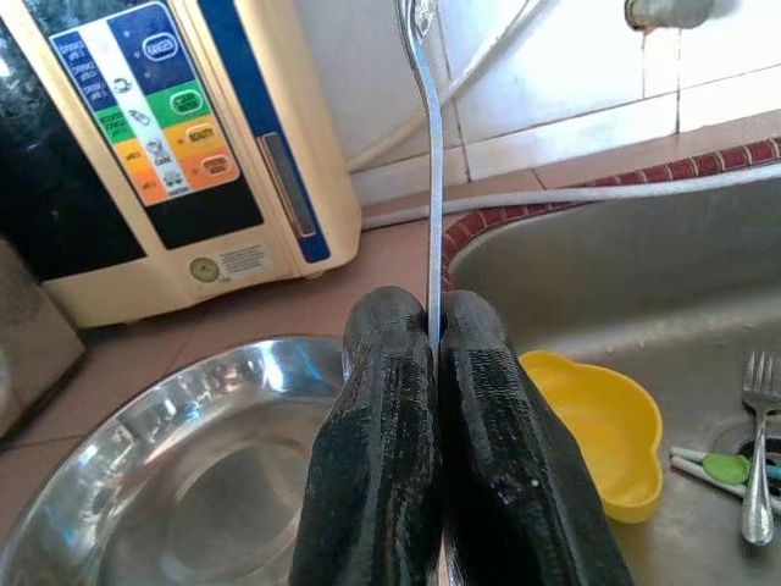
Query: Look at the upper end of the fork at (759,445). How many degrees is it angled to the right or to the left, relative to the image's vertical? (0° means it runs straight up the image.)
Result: 3° right
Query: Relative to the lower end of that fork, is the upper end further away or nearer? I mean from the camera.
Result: further away
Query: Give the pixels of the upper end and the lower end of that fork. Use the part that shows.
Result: (763,352) and (754,545)
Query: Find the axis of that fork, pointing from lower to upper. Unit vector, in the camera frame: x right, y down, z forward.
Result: (0.54, -0.54, 0.65)
